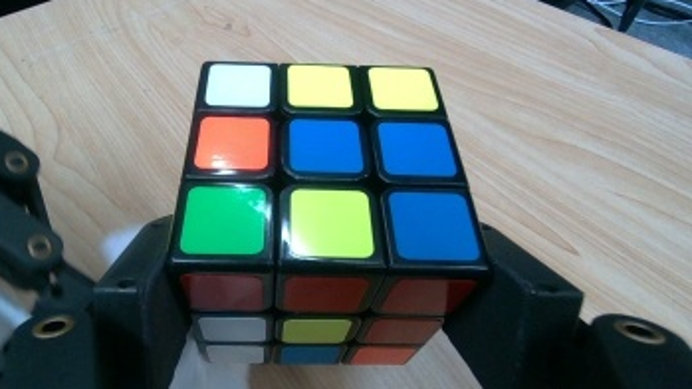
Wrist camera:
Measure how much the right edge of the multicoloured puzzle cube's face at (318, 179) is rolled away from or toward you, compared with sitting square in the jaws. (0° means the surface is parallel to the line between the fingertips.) 1 deg away
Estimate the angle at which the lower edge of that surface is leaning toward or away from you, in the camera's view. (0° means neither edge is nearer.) 39 deg toward
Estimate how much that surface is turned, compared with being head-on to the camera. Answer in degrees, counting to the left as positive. -8
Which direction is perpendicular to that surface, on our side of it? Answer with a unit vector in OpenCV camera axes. x=0.16, y=-0.59, z=-0.79
